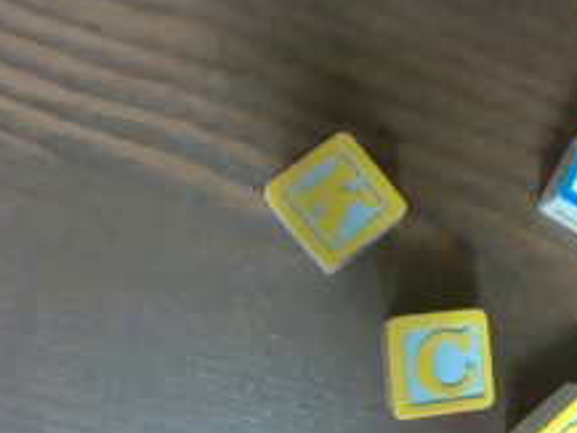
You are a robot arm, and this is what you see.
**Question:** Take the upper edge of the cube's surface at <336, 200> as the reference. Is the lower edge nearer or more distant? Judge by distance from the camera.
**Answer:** nearer

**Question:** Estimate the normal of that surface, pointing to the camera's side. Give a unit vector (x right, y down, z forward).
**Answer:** [-0.06, -0.13, -0.99]

